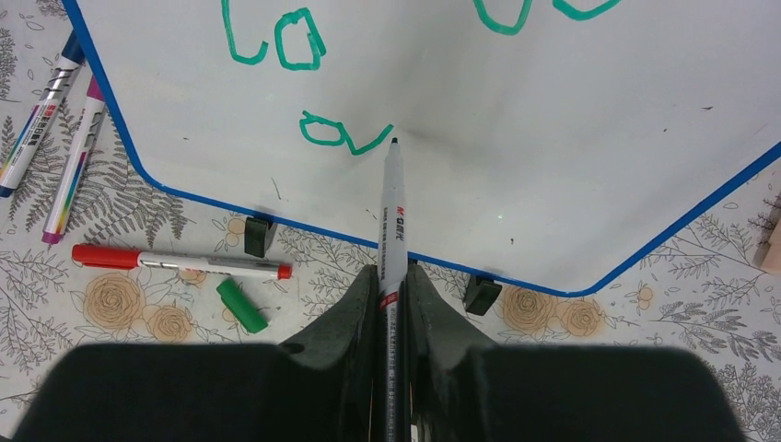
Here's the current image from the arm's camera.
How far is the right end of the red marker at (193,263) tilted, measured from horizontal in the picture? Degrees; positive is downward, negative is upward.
5

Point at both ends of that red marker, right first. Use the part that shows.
(291,272) and (71,253)

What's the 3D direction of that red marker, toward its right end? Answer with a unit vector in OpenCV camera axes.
(1.00, 0.09, 0.04)

